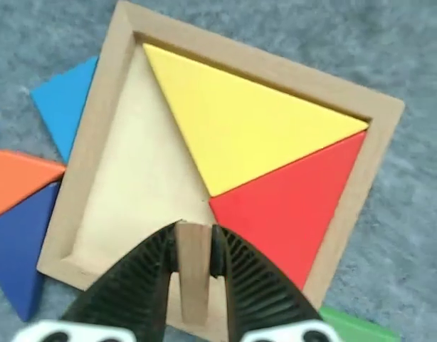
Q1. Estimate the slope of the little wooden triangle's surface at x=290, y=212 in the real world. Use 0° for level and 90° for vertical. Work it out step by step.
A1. Normal (right, down, forward): x=-0.08, y=0.08, z=-0.99
Up: x=-0.10, y=0.08, z=-0.99
Result: 1 degree

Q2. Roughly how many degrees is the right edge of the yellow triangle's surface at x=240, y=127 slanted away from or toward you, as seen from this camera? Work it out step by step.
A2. Normal (right, down, forward): x=-0.08, y=0.07, z=-0.99
Result: toward me by 1 degree

